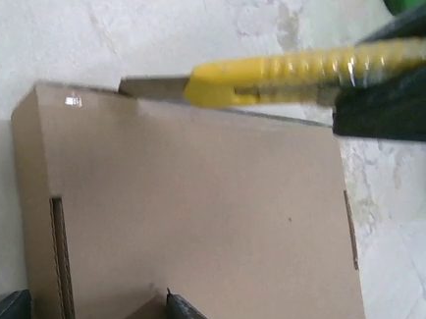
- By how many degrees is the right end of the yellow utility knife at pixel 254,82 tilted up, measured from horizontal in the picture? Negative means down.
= 6
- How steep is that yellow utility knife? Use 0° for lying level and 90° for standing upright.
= 61 degrees
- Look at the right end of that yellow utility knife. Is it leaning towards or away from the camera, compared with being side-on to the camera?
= towards
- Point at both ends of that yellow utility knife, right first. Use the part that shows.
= 425,64 and 119,95
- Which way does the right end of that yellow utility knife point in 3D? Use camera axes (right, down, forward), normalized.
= [0.95, 0.02, -0.30]
